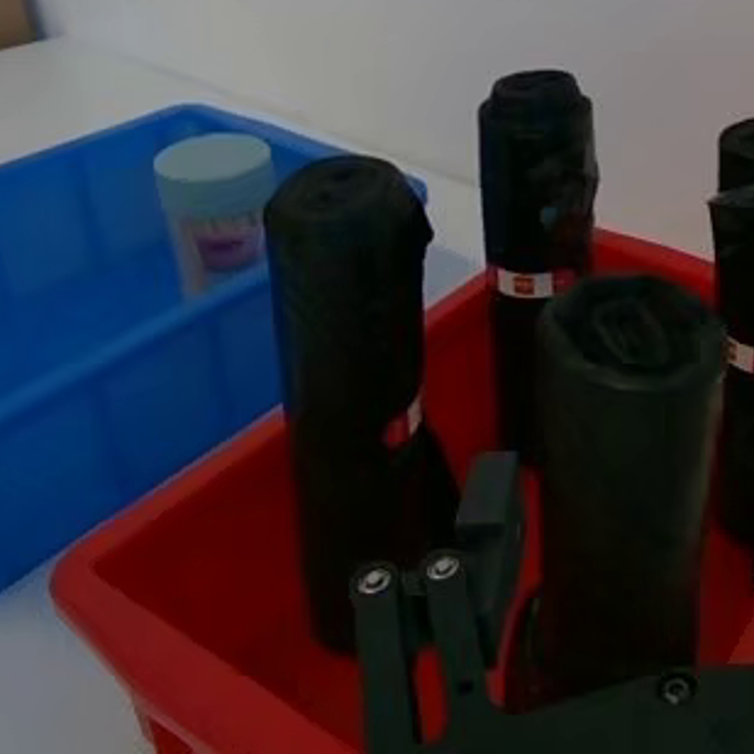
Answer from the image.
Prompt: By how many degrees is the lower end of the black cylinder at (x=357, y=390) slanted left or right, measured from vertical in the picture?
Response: 6° right.

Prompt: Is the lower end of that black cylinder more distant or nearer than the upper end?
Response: More distant.

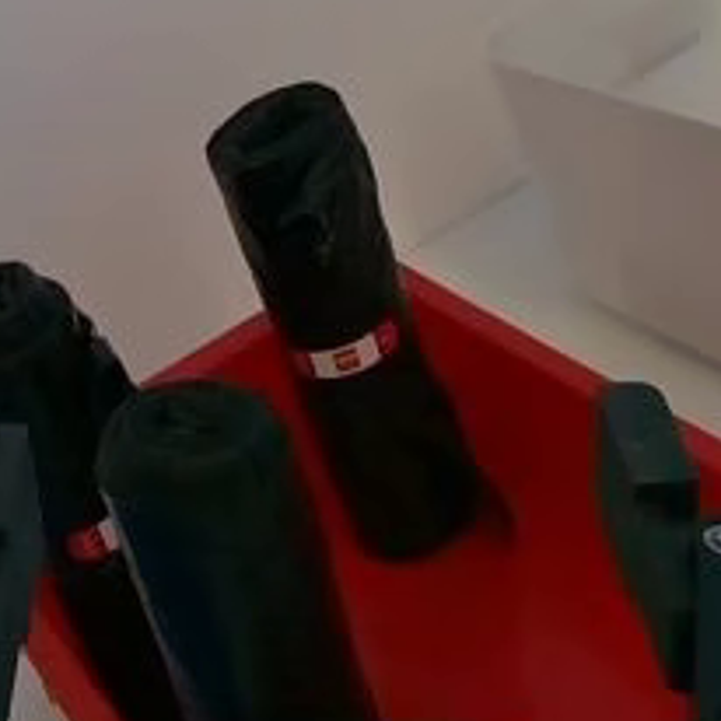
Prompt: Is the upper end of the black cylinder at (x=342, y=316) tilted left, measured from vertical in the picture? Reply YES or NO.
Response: YES

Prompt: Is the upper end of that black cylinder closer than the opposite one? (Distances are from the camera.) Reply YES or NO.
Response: YES

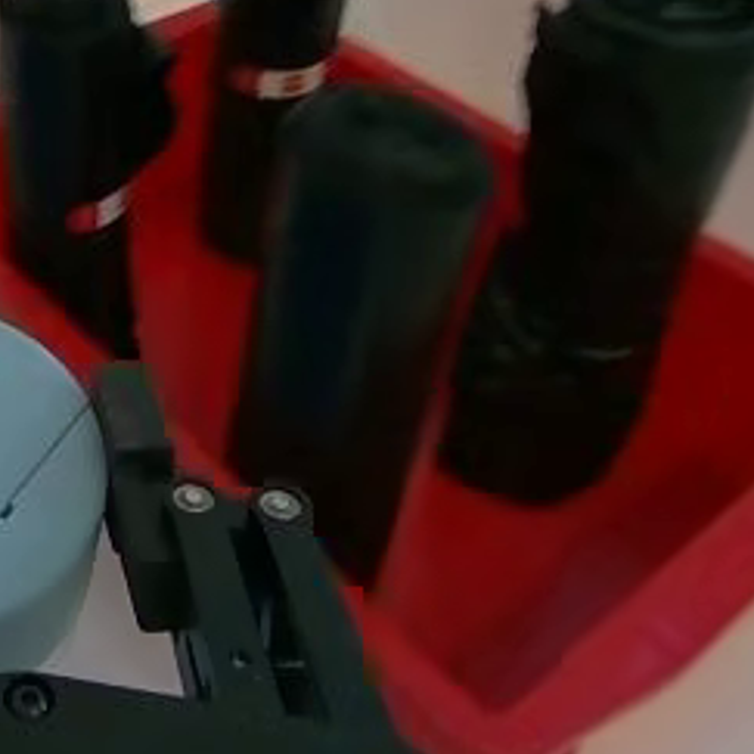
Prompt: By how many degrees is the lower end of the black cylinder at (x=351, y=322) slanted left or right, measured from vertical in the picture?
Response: 11° left.

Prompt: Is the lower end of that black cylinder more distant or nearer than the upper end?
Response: More distant.

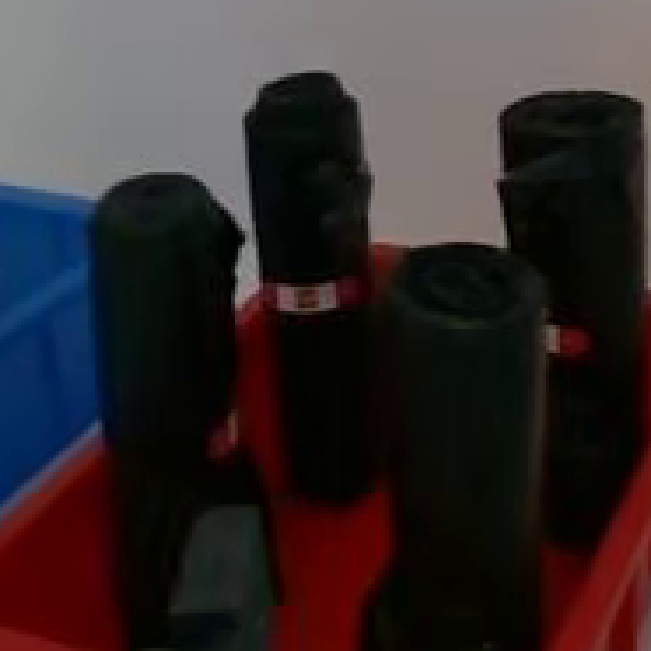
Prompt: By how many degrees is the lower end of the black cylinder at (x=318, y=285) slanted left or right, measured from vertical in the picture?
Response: 4° right.

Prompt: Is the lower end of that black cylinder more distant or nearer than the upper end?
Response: More distant.

